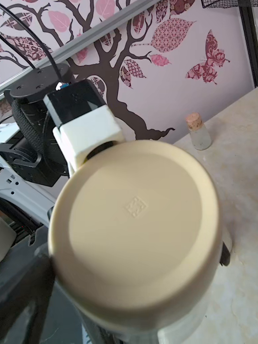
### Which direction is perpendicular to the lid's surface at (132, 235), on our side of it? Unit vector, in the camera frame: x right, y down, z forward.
x=-0.22, y=-0.59, z=-0.78

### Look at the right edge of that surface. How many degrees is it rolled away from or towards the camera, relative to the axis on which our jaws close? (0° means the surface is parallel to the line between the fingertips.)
towards the camera by 6°

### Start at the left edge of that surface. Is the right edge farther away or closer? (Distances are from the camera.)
closer

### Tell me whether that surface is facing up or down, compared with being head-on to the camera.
up

